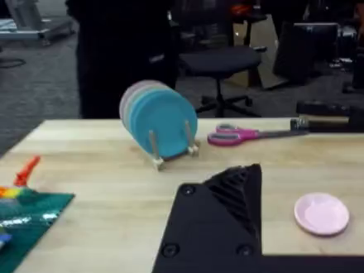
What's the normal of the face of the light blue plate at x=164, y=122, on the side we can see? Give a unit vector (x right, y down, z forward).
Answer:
x=0.40, y=0.24, z=-0.88
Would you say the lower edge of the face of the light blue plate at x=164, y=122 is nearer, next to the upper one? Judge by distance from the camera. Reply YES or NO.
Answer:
NO
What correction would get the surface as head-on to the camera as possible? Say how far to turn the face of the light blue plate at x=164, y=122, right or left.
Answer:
Turn it 21 deg left
